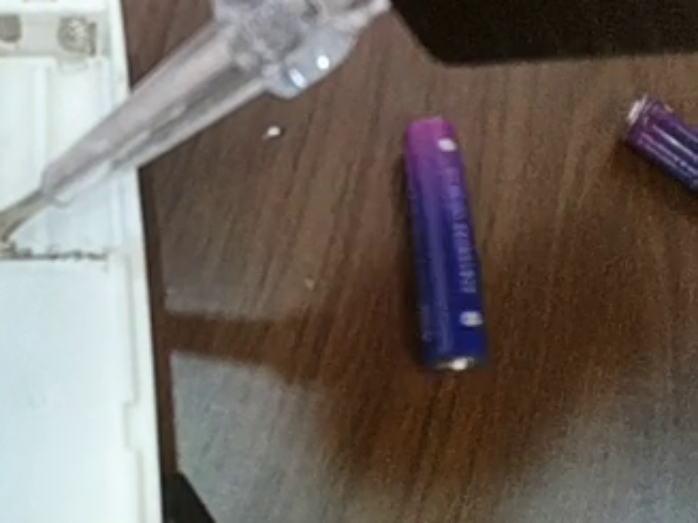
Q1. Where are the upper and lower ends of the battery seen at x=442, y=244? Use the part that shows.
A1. x=427, y=118 and x=451, y=371

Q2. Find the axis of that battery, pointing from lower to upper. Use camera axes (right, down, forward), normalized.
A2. x=-0.04, y=-0.91, z=0.40

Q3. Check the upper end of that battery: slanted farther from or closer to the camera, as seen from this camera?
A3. Farther

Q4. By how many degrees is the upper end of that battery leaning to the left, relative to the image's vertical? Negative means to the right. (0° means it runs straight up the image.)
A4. 5

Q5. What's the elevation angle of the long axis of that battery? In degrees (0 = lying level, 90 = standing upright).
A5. 1 deg

